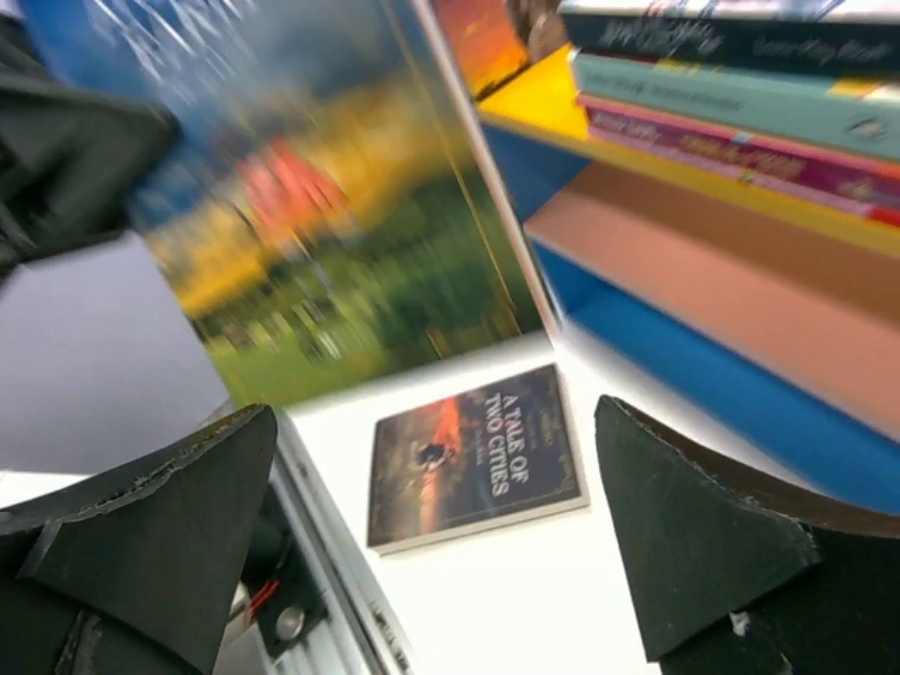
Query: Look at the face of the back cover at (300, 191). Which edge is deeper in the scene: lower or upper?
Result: the lower edge
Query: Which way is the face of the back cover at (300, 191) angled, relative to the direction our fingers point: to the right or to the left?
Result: to the left
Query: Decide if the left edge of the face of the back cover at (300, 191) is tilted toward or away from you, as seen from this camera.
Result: away from me
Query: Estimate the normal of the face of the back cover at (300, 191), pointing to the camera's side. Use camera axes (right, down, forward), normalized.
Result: (-0.34, 0.40, -0.85)
